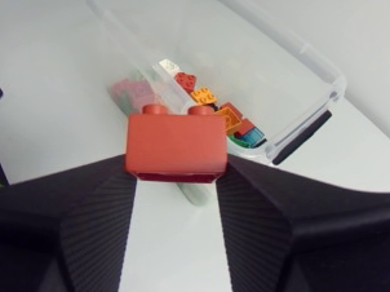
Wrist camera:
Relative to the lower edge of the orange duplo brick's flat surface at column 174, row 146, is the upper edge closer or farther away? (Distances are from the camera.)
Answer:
Farther away.
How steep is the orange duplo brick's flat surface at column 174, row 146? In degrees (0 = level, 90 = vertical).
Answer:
24°.
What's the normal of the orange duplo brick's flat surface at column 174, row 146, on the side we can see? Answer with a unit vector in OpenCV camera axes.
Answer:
x=0.02, y=-0.19, z=-0.98
